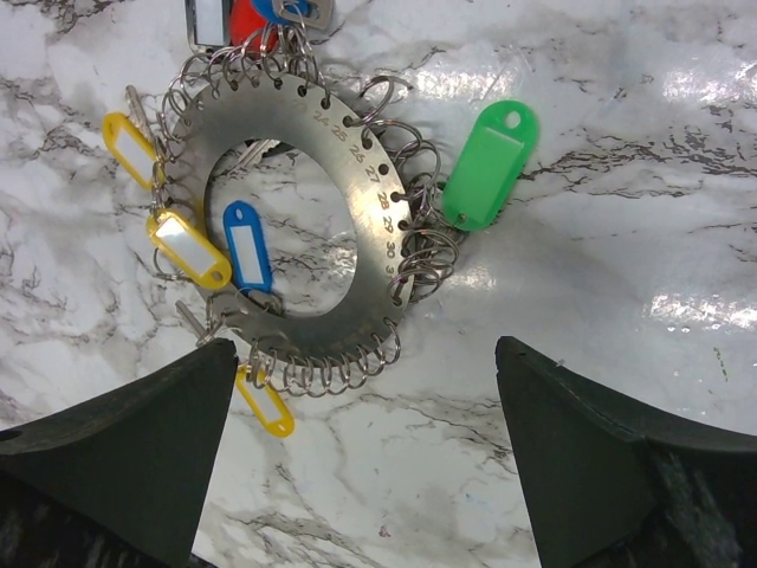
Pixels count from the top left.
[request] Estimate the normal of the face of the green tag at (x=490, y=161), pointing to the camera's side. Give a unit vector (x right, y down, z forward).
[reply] (-0.39, 0.21, -0.90)
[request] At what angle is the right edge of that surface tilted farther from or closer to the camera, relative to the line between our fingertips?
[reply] 22° closer to the camera
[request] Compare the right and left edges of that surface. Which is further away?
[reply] the left edge
